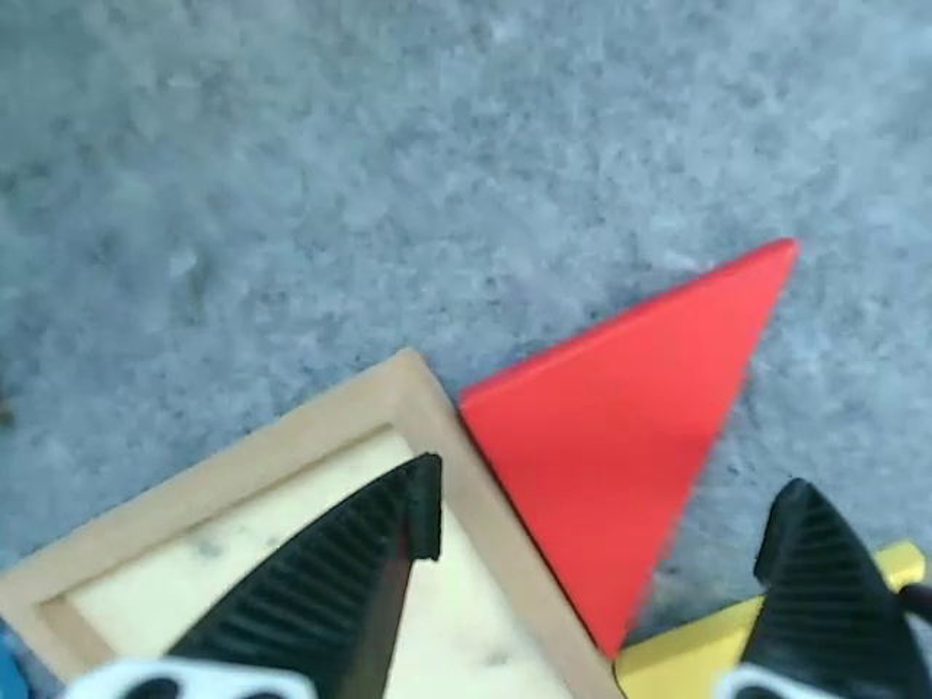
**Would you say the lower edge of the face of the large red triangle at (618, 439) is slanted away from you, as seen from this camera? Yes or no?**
Yes

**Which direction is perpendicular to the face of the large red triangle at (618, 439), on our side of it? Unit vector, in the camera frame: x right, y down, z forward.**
x=-0.16, y=0.33, z=-0.93

